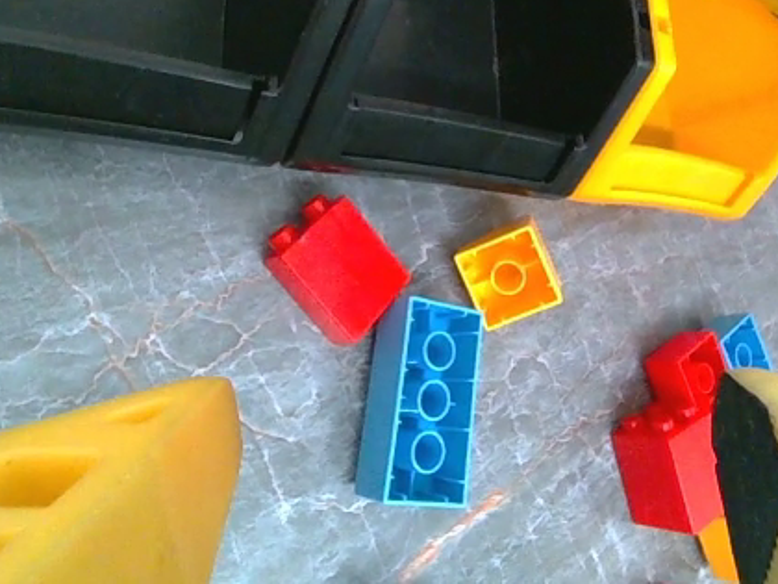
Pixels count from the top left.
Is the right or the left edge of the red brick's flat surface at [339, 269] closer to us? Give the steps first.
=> Normal (right, down, forward): x=0.49, y=-0.08, z=-0.87
Result: Left.
